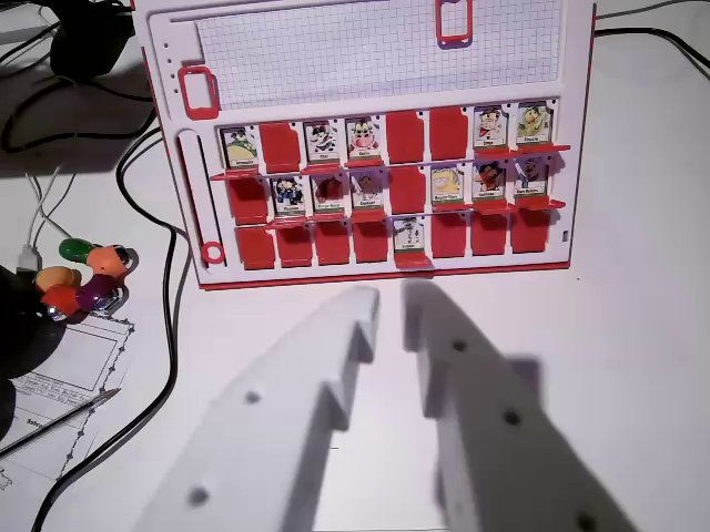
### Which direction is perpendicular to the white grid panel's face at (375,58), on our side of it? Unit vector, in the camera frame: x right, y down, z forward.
(-0.04, 0.36, -0.93)

